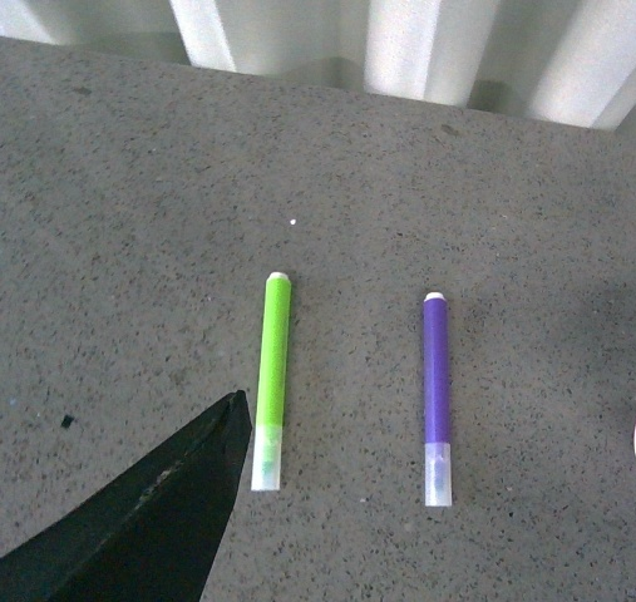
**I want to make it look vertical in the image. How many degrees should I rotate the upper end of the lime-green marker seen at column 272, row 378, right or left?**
Turn it left by 3°

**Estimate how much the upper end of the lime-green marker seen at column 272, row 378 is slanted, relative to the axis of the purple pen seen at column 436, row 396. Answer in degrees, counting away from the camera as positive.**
0

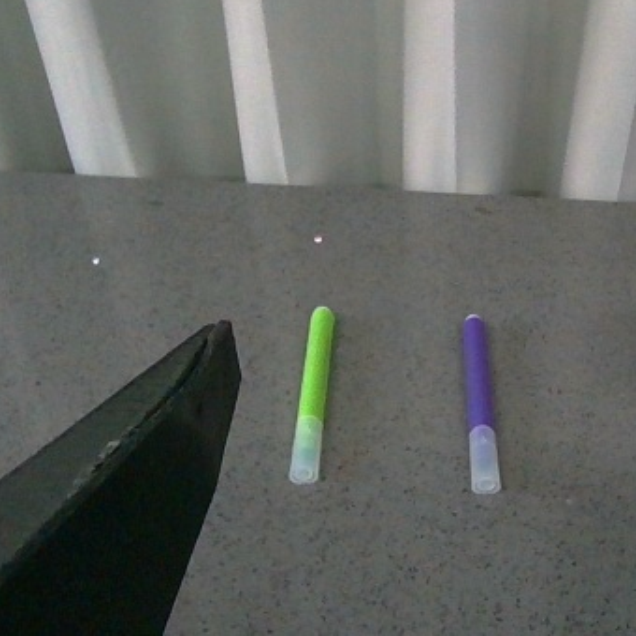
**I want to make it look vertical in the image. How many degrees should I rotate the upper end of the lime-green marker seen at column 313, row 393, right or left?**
Turn it left by 7°

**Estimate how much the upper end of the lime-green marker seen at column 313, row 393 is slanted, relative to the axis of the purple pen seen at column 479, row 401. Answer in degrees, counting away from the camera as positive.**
-1

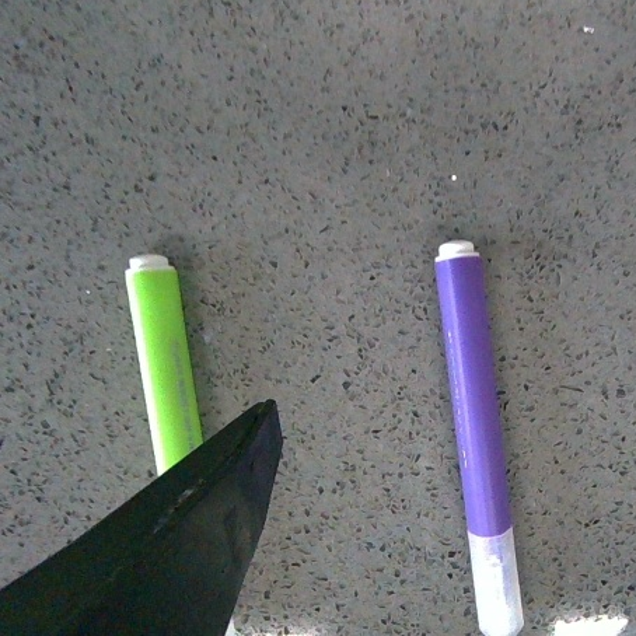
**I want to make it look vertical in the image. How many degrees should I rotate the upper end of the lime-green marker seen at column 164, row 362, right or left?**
Turn it right by 8°

